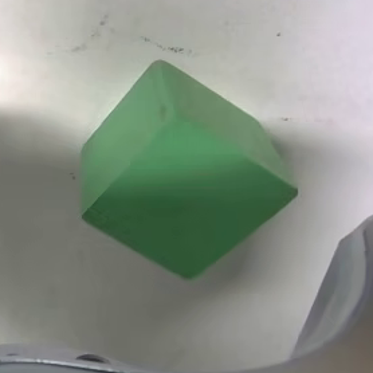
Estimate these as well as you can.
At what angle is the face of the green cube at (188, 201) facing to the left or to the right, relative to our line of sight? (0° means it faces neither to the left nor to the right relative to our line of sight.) 11 degrees to the right
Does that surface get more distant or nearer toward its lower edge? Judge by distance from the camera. More distant
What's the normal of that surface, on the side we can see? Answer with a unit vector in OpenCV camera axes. (0.15, 0.54, -0.83)
